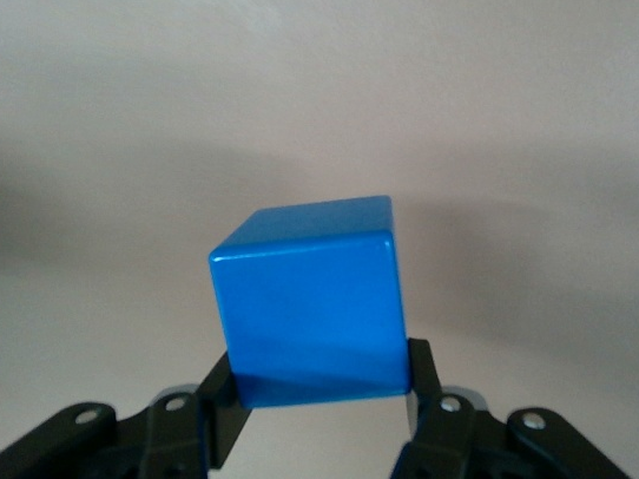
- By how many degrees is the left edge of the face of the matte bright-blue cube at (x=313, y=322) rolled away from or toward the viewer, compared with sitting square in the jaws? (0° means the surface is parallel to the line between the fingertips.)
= 1 degree away from the viewer
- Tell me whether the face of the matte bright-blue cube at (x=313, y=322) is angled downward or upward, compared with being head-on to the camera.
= downward
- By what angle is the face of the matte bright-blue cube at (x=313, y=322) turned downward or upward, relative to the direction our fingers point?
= 5 degrees downward
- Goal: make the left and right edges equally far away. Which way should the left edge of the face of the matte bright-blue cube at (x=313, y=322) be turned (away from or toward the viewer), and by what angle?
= turn it 7 degrees toward the viewer
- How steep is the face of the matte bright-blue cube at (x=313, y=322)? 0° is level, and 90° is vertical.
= 9 degrees
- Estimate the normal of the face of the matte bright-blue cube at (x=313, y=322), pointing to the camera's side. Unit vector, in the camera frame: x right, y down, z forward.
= x=-0.11, y=0.28, z=-0.95
